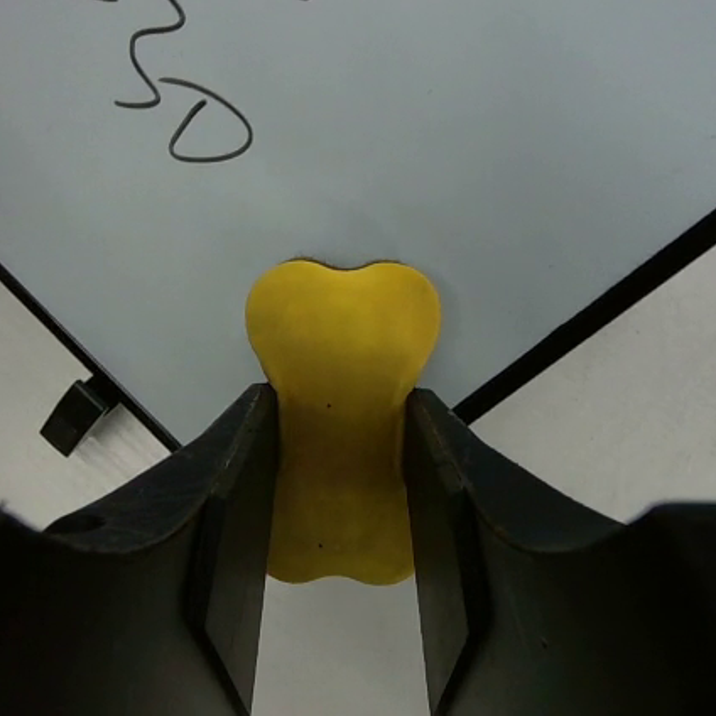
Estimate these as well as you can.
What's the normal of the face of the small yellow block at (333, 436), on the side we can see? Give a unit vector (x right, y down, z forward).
x=-0.02, y=0.27, z=-0.96
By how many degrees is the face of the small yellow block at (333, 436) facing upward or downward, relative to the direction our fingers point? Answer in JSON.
{"direction": "up", "degrees": 38}
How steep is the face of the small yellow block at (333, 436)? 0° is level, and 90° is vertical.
16 deg.
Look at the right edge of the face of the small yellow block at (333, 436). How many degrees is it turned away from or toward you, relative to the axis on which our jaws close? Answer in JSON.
{"direction": "toward", "degrees": 3}
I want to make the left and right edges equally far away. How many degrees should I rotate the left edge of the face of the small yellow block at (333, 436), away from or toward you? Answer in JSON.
{"turn": "toward", "degrees": 3}
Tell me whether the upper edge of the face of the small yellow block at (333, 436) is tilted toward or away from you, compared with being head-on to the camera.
Toward.
